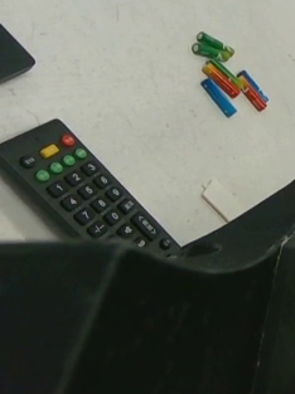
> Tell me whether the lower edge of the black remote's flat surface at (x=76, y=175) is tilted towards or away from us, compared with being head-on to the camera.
Towards
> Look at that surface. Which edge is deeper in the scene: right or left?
Right
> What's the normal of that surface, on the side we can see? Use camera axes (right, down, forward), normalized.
(0.51, -0.47, -0.72)
